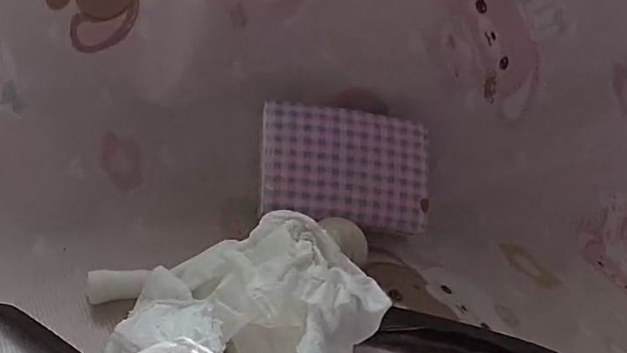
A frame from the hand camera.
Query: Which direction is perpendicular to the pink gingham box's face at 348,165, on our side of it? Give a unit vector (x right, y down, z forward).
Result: [0.17, -0.19, -0.97]
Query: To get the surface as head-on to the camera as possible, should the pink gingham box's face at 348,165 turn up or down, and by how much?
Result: turn it 12° down
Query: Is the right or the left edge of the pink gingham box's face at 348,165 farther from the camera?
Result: right
